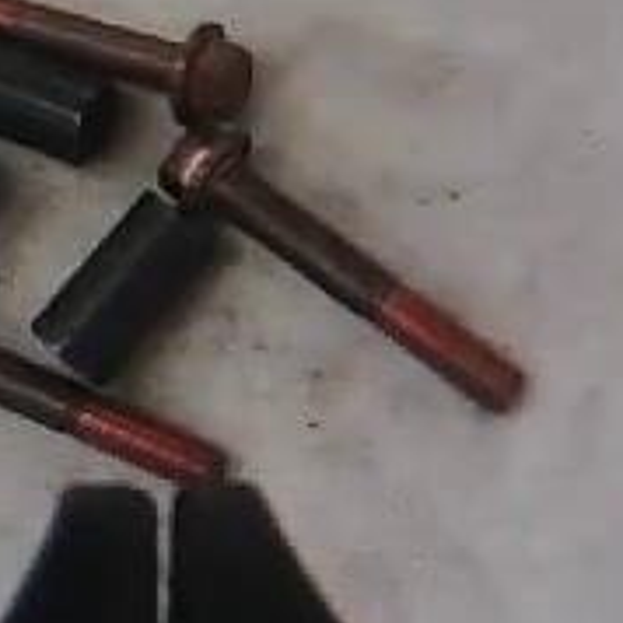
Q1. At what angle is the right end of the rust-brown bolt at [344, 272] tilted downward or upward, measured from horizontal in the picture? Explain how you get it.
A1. Ends: right [518, 402]; left [176, 147]
Result: down by 37°

